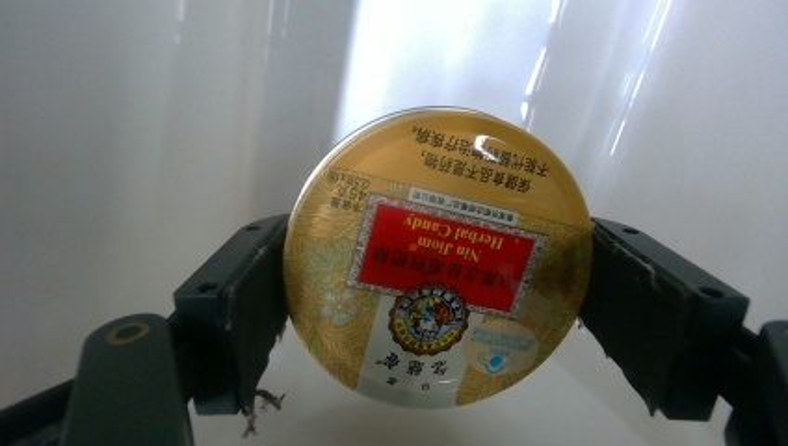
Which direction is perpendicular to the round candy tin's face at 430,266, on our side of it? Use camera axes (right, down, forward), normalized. x=0.03, y=0.24, z=-0.97
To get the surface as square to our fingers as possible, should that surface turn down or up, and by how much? turn it down by 4°
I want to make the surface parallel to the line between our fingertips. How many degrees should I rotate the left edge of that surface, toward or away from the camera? turn it away from the camera by 1°
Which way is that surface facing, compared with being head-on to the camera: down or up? down
